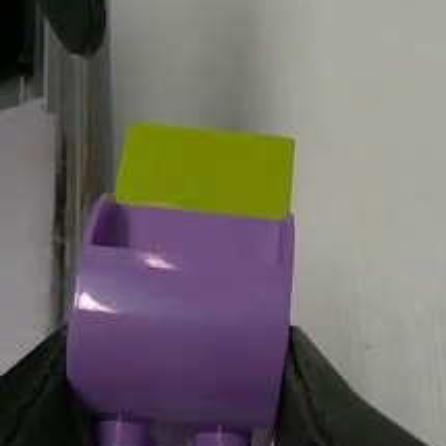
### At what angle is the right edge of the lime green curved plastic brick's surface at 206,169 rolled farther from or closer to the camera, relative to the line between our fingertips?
3° farther from the camera

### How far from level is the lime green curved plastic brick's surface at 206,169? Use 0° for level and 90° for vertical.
35°

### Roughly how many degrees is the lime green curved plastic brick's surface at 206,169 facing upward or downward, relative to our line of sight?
41° upward

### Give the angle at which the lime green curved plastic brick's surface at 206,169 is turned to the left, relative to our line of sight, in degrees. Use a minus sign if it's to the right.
-3

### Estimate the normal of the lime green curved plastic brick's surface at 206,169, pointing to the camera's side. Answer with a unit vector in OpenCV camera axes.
x=0.06, y=-0.60, z=-0.80

